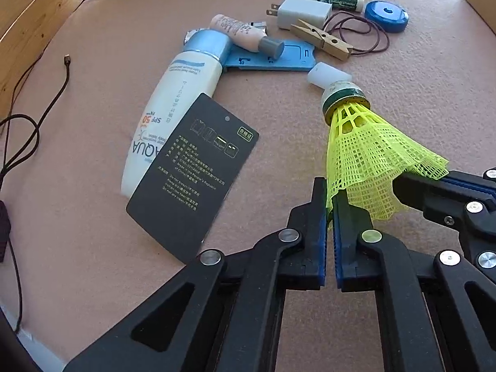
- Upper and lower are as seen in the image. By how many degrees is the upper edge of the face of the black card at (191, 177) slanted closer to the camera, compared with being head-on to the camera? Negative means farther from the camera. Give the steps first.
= Normal (right, down, forward): [0.24, -0.11, -0.96]
Result: -8
